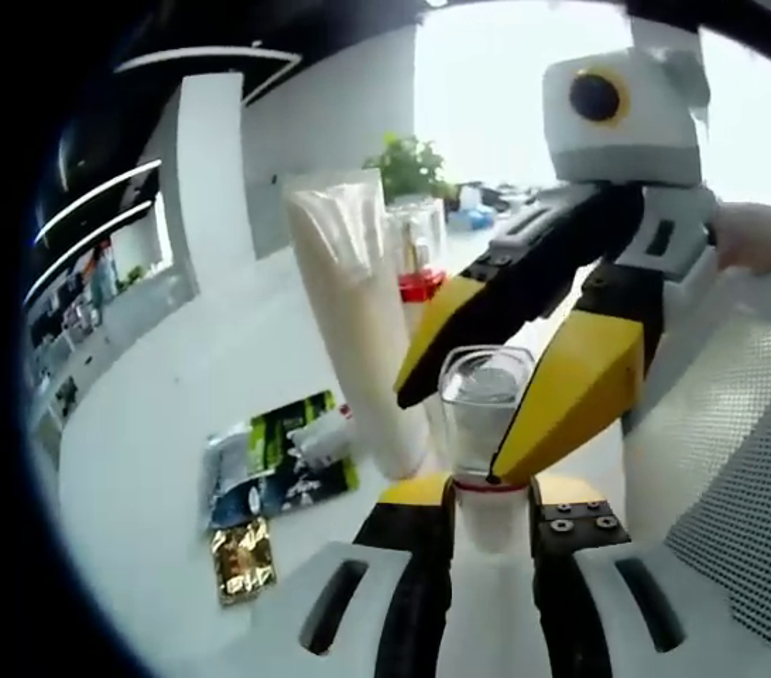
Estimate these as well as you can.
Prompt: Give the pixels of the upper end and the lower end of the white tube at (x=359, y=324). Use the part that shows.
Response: (x=335, y=167) and (x=404, y=477)

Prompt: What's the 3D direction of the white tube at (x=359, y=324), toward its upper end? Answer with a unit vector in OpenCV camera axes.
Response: (-0.19, -0.89, -0.42)

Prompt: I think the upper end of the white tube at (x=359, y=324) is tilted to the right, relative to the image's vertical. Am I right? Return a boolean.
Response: False

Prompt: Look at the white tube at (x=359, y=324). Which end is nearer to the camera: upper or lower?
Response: Upper.

